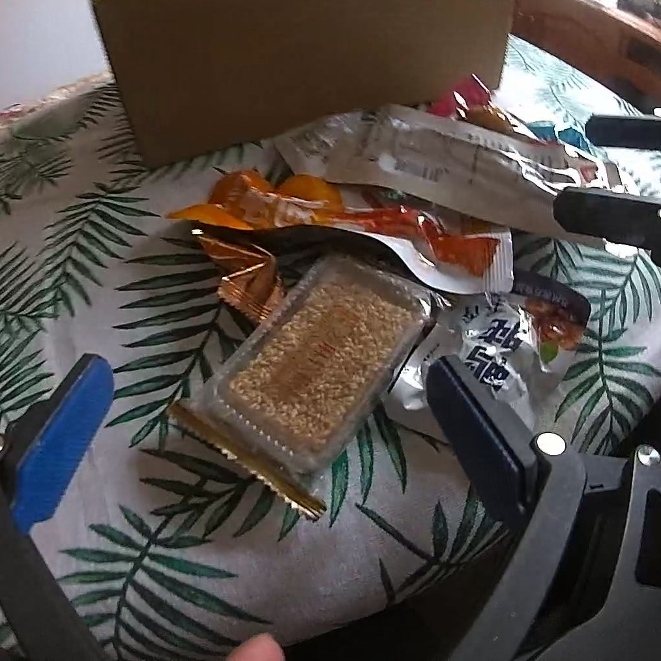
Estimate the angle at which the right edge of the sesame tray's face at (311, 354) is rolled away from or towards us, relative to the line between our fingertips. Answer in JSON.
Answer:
{"direction": "towards", "degrees": 5}
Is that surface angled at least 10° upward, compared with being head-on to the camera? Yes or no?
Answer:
yes
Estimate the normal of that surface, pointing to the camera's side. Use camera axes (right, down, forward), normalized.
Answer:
[0.06, -0.45, -0.89]
